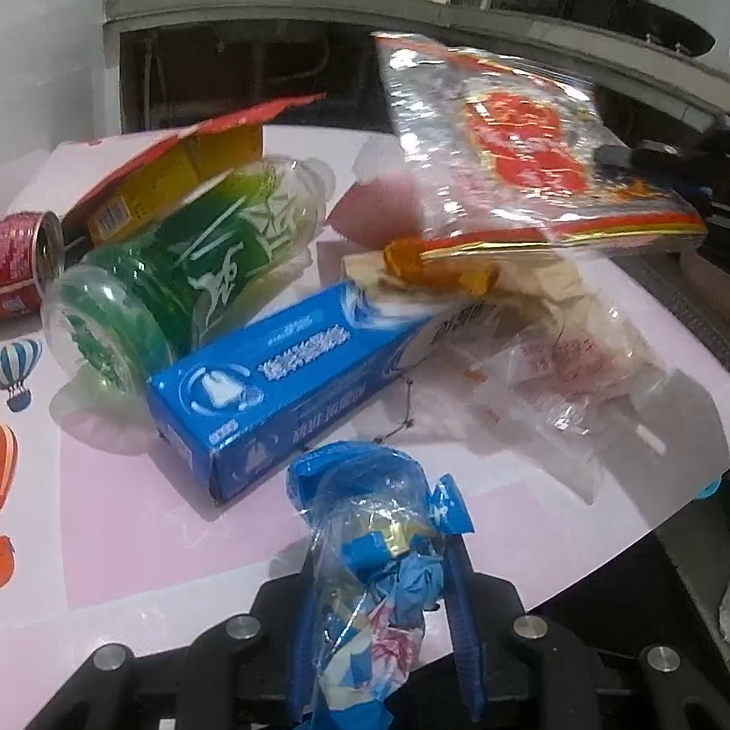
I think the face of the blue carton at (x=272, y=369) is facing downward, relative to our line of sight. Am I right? no
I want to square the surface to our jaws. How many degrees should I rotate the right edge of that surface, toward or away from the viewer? turn it 12 degrees toward the viewer
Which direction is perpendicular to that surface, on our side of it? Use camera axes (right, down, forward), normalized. [0.17, -0.72, -0.68]
